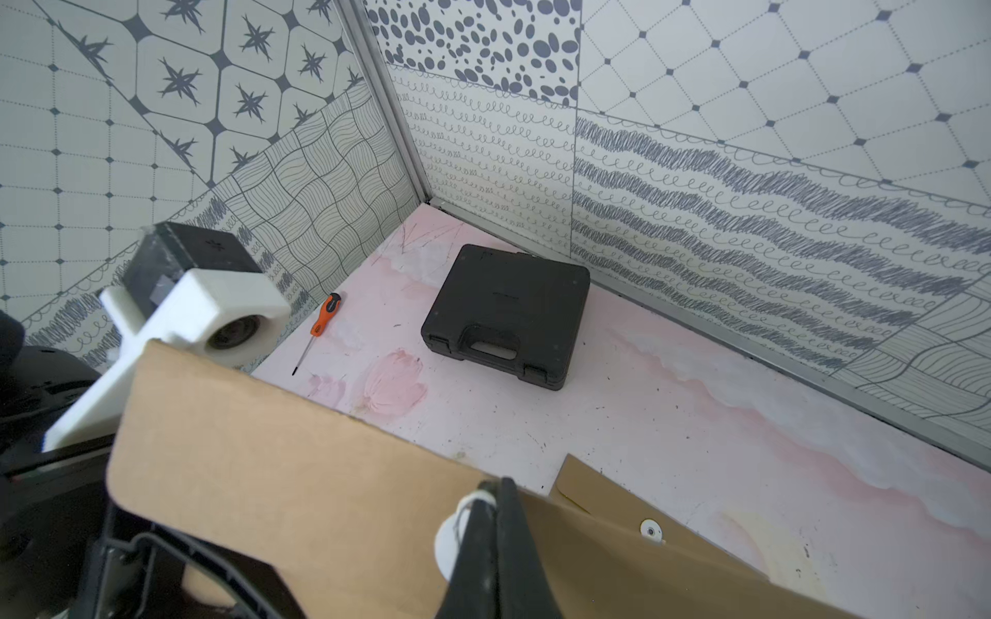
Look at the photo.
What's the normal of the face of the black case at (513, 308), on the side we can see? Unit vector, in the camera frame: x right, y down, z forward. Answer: x=-0.16, y=-0.54, z=-0.83
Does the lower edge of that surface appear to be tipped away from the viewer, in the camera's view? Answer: no
